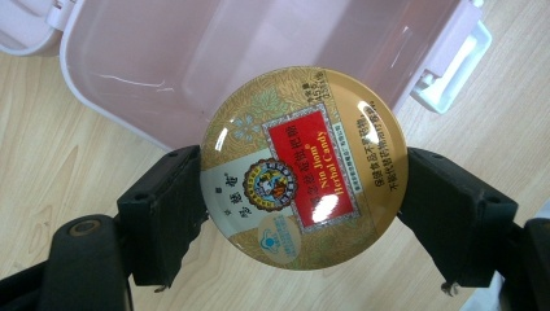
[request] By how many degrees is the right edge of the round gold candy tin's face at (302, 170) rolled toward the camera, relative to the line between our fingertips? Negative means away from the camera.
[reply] 2
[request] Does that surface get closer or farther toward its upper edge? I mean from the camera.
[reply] Closer
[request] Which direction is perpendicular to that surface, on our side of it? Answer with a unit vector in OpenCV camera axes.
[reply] (-0.03, 0.14, -0.99)
